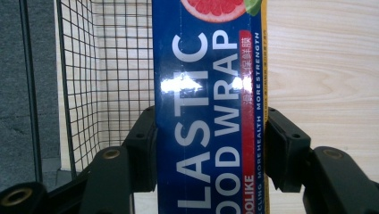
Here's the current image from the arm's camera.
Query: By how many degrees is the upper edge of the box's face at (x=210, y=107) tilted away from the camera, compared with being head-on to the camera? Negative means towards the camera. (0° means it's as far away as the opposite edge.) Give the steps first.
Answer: Normal (right, down, forward): [-0.05, 0.05, -1.00]
Result: -3
